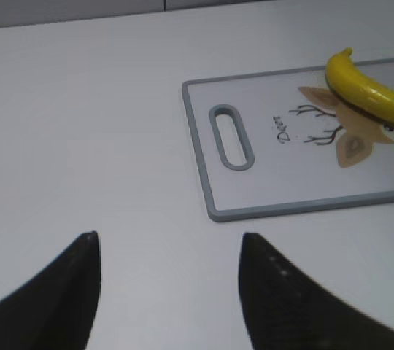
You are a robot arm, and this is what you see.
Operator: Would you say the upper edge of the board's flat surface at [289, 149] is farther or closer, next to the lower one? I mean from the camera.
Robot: farther
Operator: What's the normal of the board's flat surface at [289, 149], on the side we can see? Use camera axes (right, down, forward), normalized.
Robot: [0.03, -0.59, -0.81]
